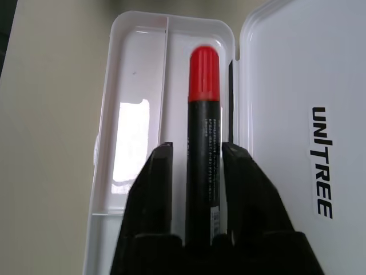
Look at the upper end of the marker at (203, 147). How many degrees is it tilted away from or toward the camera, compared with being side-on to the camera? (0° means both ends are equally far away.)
away from the camera by 2°
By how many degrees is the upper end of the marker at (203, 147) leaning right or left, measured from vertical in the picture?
0°
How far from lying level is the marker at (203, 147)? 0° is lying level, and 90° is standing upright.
7°
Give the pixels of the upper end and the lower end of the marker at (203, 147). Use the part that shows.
(202, 46) and (203, 251)
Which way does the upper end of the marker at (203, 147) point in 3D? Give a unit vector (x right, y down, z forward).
(0.00, -1.00, 0.07)
